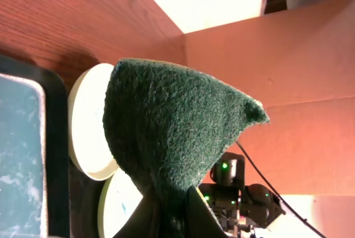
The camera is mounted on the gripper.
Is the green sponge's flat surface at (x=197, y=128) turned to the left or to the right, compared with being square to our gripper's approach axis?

to the right

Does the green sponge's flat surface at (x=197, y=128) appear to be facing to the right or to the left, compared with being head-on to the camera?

to the right

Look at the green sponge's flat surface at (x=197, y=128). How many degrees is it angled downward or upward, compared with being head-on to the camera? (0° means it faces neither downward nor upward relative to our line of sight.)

downward by 3°

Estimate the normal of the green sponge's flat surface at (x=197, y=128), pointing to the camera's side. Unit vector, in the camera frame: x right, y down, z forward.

(0.22, 0.01, -0.97)

